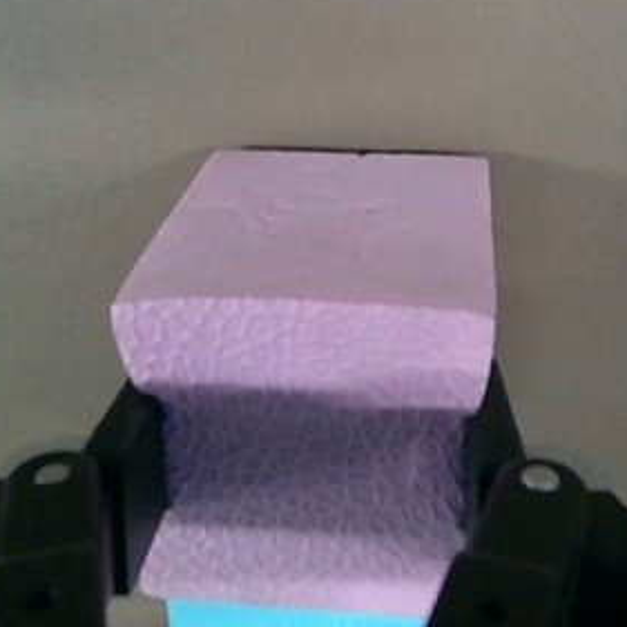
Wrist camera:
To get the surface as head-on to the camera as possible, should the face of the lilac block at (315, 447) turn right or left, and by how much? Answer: turn it right by 10°
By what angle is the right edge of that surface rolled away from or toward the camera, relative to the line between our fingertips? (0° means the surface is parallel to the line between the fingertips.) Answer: toward by 5°
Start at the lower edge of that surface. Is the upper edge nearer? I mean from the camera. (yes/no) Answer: yes
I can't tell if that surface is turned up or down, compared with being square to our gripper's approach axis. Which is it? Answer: down
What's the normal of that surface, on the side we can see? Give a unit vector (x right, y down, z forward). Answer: [-0.14, 0.49, -0.86]
